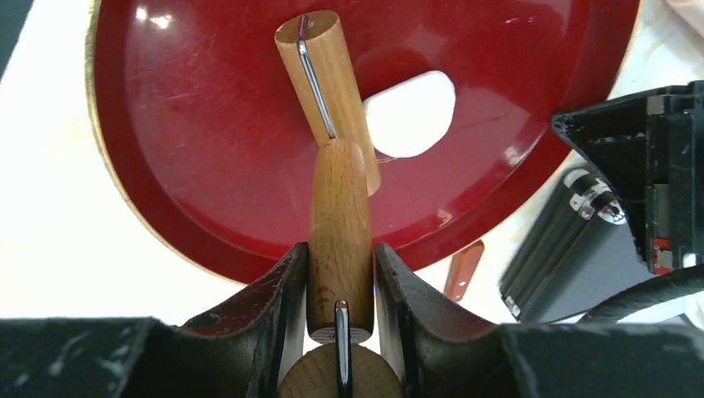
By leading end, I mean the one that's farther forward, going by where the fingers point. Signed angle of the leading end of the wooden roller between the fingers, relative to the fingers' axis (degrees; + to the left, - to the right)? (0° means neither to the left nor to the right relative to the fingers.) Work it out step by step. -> Ends: upper (342, 138); lower (337, 342)
Axis, lower to upper (right, down, forward): [0.00, -0.79, 0.62]
Fingers: [0.00, -0.76, 0.65]
Result: 0
